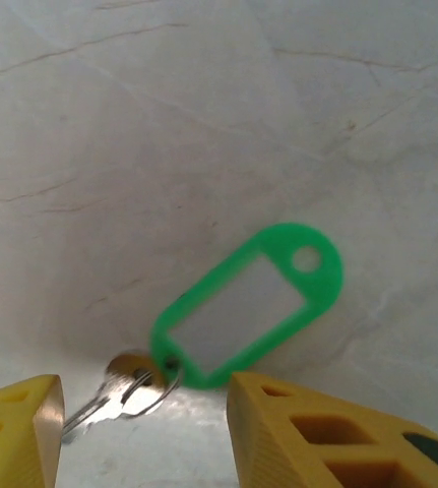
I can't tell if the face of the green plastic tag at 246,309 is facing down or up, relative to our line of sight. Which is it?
down
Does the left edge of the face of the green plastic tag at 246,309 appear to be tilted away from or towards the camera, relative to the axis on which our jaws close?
away
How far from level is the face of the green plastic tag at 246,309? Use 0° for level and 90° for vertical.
0°
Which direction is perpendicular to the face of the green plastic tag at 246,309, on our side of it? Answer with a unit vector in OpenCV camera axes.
[-0.08, 0.18, -0.98]
